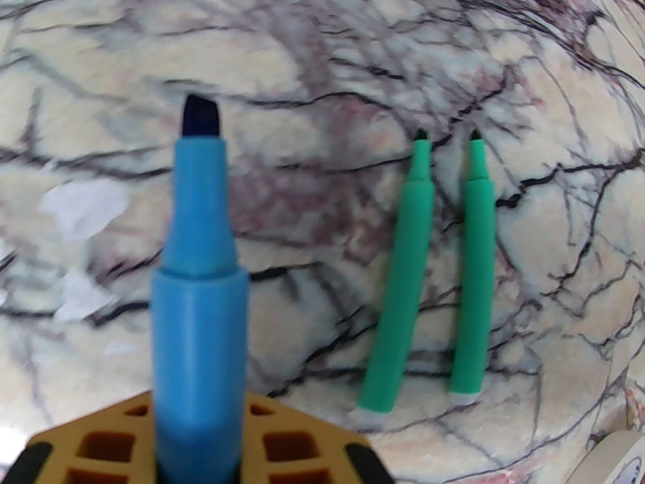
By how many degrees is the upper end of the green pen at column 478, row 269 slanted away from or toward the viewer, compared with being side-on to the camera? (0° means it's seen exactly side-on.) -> away by 5 deg
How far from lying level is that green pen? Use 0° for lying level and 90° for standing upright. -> 1 deg
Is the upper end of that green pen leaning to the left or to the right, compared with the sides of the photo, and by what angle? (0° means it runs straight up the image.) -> right by 3 deg
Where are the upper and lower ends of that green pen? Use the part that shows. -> column 475, row 131 and column 460, row 404
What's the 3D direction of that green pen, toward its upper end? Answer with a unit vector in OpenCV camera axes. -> x=0.08, y=-0.99, z=0.14
